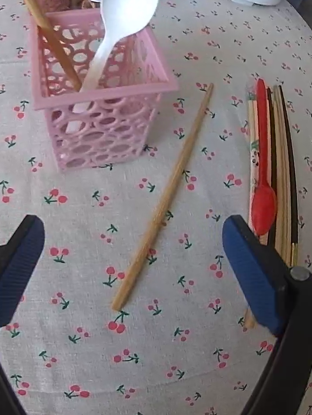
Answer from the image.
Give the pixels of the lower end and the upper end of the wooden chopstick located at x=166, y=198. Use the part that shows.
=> x=114, y=310 and x=212, y=83
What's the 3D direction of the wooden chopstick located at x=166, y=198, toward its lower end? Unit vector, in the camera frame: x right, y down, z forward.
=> x=-0.38, y=0.85, z=-0.36
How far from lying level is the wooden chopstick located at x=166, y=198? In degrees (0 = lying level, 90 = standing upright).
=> 1°
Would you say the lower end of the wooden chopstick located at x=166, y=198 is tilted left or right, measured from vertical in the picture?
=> left
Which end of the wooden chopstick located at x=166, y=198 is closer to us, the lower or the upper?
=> lower
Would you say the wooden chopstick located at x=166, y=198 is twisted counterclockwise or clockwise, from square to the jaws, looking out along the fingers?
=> clockwise
